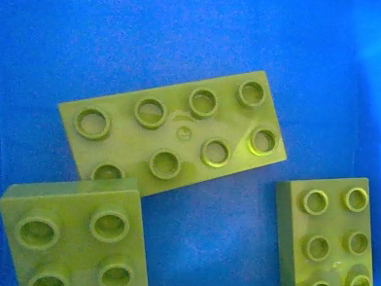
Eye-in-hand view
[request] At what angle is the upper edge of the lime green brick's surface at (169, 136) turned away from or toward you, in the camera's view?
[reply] 7 degrees away
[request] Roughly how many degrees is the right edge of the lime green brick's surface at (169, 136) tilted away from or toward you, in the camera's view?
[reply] 4 degrees away
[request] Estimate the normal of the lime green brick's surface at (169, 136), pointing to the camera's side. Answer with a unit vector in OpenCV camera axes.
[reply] x=0.12, y=-0.11, z=-0.99
